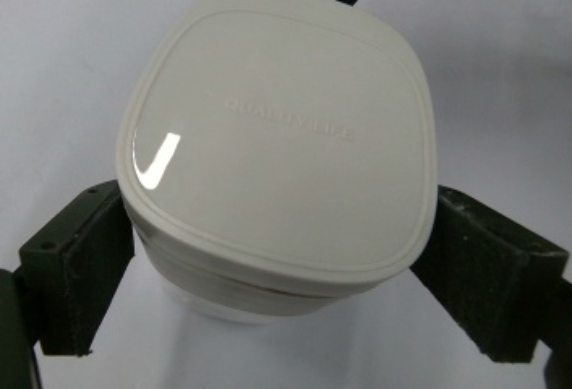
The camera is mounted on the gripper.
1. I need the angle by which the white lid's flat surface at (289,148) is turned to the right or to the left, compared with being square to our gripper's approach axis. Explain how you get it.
Normal (right, down, forward): [0.22, -0.31, -0.92]
Fingers: [-0.14, -0.30, 0.94]
Result: 5° right
